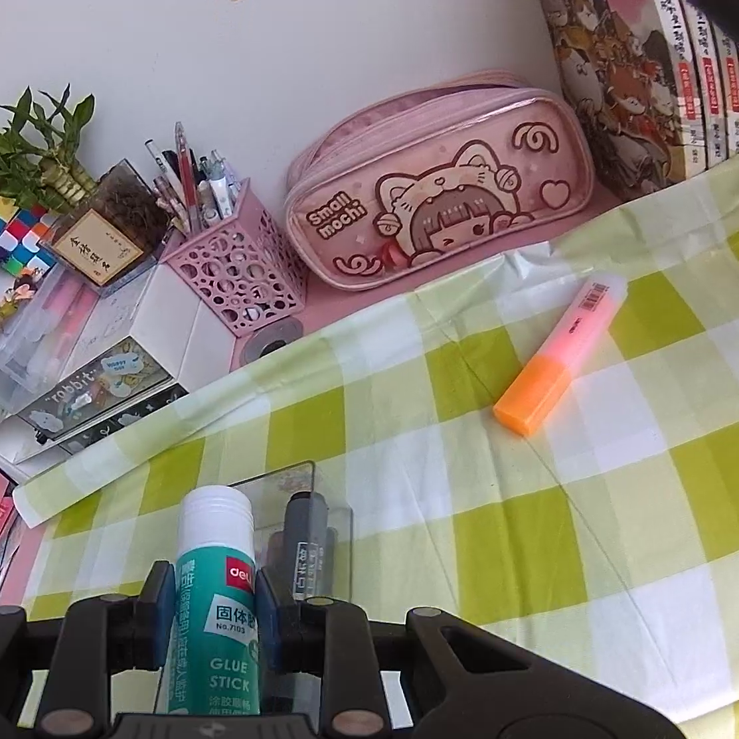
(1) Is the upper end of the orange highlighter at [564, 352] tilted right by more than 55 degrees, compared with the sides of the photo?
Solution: No
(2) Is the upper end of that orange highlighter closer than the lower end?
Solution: No
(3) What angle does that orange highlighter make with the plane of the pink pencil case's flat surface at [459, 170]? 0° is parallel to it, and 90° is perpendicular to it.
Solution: 36 degrees
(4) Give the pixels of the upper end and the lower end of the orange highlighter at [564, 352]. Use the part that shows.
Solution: [615, 272] and [507, 430]
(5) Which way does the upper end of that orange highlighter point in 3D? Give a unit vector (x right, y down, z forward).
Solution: (0.66, -0.70, 0.28)
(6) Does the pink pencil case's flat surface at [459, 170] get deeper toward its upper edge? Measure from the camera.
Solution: No
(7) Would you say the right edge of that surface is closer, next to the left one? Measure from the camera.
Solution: No
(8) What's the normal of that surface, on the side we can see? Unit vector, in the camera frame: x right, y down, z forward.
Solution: (0.10, 0.63, -0.77)
